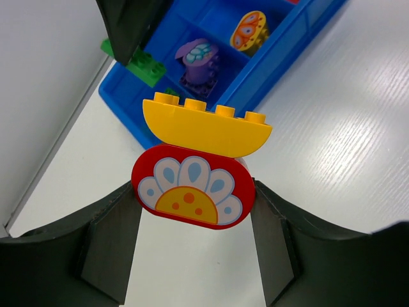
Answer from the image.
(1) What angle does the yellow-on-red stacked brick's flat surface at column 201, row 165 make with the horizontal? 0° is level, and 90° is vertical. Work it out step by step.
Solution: Normal (right, down, forward): (-0.08, 0.26, -0.96)
Up: (-0.44, -0.19, -0.88)
Result: 34 degrees.
